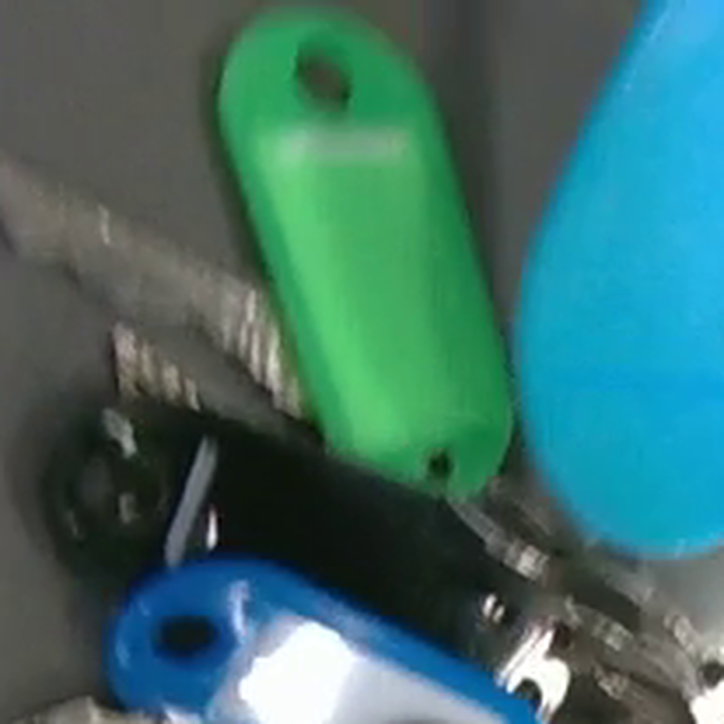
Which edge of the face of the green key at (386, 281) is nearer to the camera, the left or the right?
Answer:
Left.
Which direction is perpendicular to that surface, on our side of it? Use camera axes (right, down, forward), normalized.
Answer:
x=0.40, y=-0.06, z=-0.92
